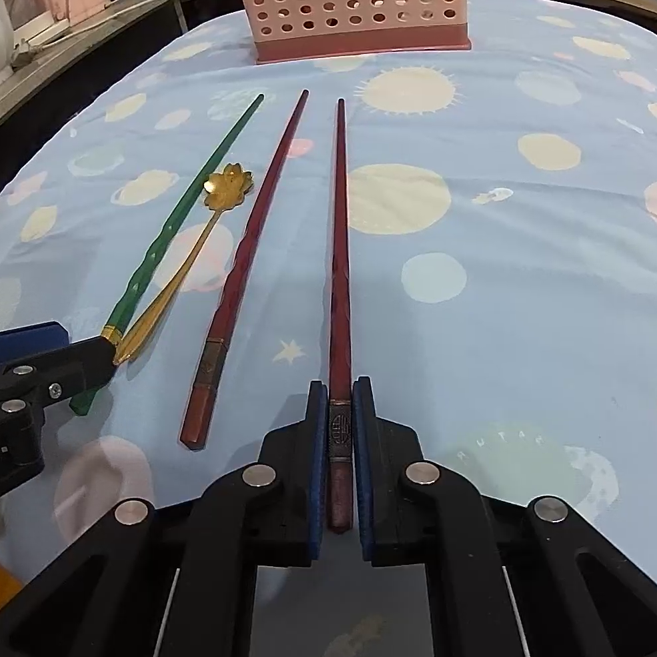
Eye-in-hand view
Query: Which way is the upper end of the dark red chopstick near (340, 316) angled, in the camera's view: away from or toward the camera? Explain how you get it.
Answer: Ends: upper (340, 99); lower (341, 532)
Axis, lower to upper (right, down, forward): x=0.02, y=-0.82, z=0.57
Result: Away.
